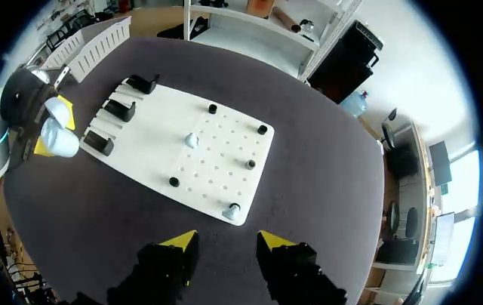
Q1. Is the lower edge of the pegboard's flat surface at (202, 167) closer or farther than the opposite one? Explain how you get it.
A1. Normal (right, down, forward): x=0.24, y=-0.37, z=-0.90
Result: Closer

